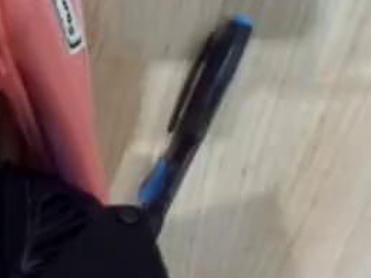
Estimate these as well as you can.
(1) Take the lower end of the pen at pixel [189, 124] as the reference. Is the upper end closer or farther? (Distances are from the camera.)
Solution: Closer
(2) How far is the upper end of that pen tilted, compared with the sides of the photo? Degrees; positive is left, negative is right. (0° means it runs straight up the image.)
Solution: -24
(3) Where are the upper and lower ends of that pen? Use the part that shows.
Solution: [239, 14] and [143, 227]
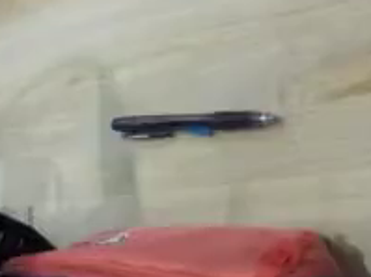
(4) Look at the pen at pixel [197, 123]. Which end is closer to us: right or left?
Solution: Right
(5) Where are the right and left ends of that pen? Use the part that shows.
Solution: [280, 119] and [112, 128]
